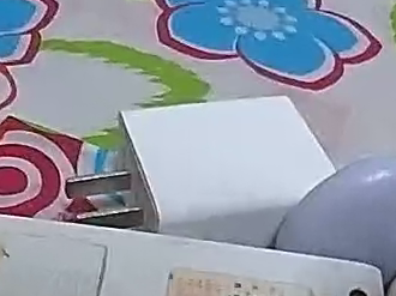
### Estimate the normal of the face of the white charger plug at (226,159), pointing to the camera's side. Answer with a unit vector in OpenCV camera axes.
x=0.09, y=-0.76, z=-0.64

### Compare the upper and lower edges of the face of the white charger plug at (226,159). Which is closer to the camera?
The lower edge

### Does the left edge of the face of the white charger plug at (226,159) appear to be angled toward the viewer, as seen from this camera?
Yes

